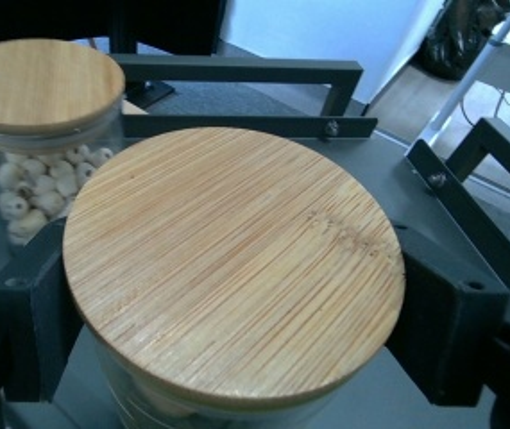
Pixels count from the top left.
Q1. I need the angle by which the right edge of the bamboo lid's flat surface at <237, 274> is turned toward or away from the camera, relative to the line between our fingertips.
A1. 2 deg away from the camera

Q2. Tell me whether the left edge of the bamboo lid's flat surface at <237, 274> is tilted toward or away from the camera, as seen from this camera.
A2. toward the camera

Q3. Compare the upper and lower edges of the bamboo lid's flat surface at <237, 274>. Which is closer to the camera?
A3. the lower edge

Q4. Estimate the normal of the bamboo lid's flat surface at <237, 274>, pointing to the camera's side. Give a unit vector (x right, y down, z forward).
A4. (0.18, -0.65, -0.74)

